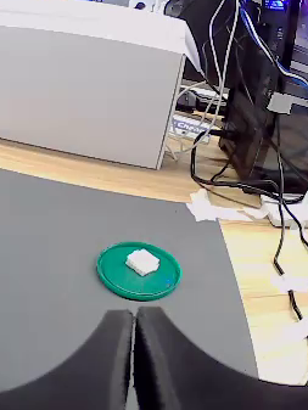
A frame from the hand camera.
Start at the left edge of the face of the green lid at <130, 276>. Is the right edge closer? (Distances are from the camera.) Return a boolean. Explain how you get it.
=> Normal (right, down, forward): x=0.21, y=-0.82, z=-0.53
Result: false
